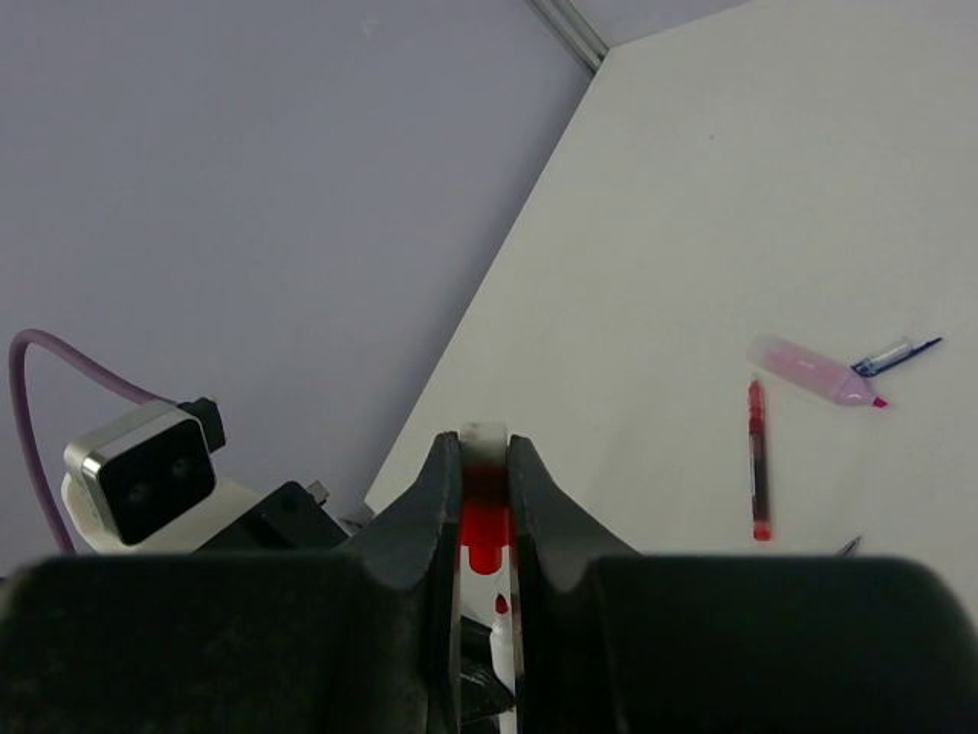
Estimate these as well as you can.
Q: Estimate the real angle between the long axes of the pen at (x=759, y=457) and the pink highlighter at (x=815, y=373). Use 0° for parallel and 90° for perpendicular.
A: 49 degrees
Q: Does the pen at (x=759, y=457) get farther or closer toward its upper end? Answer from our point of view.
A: Farther
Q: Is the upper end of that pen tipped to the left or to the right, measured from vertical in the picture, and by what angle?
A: 3 degrees to the left
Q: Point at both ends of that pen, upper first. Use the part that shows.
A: (x=755, y=376) and (x=762, y=540)
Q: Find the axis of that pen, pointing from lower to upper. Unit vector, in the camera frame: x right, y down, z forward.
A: x=0.16, y=-0.87, z=0.47
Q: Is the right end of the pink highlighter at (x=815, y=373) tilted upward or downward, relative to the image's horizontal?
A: Downward
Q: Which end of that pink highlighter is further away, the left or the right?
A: The left end
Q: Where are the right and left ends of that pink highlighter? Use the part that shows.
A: (x=886, y=405) and (x=750, y=343)
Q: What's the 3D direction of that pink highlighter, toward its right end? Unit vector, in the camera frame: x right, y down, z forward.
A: x=0.40, y=0.38, z=-0.84
